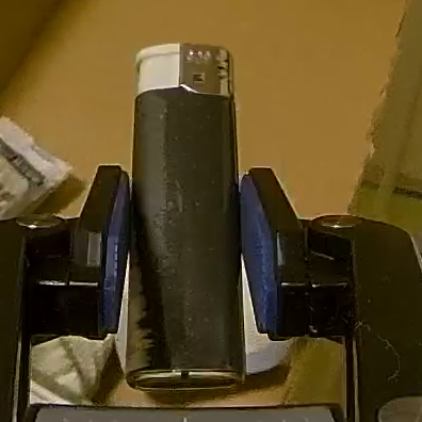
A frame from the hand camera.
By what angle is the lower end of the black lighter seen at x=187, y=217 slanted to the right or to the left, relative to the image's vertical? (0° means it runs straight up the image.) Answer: to the right by 1 degree
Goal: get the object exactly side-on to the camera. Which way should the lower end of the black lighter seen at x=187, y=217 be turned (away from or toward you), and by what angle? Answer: turn it away from me by 32 degrees
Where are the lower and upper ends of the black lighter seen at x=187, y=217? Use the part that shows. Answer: x=189, y=390 and x=185, y=44
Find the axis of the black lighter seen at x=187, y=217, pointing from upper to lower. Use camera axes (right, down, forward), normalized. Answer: x=0.03, y=0.86, z=-0.52
